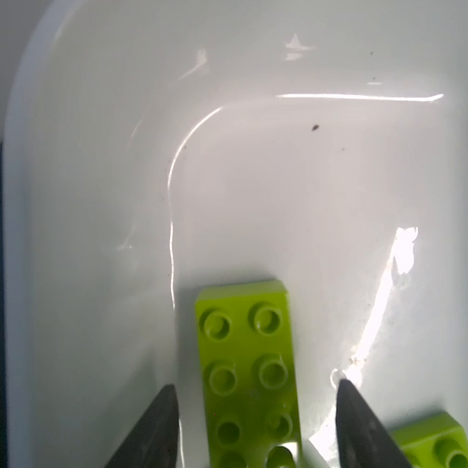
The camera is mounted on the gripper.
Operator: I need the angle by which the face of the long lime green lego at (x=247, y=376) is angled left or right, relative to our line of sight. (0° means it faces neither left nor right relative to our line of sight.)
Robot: 0 degrees
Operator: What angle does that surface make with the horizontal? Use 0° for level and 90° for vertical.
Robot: 4 degrees
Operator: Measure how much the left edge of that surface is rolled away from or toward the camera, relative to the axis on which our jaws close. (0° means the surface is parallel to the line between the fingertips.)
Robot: 0 degrees
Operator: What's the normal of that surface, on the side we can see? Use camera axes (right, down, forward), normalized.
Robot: [-0.05, 0.00, -1.00]
